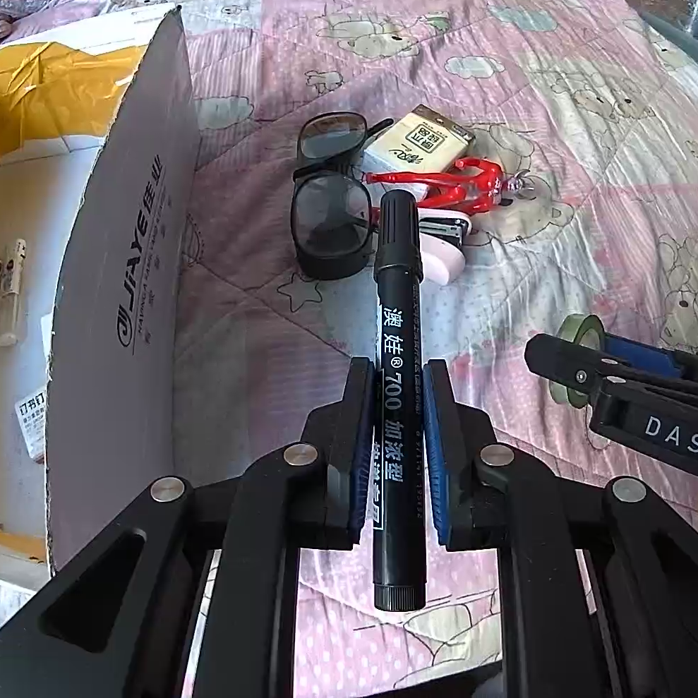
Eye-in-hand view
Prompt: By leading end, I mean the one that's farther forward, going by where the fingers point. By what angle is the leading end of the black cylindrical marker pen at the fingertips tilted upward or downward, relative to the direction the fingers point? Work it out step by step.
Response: Ends: upper [398, 190]; lower [399, 610]
Axis, lower to upper (right, down, forward): x=0.05, y=-0.94, z=0.34
Fingers: x=0.09, y=-0.46, z=0.88
Result: 42 degrees upward

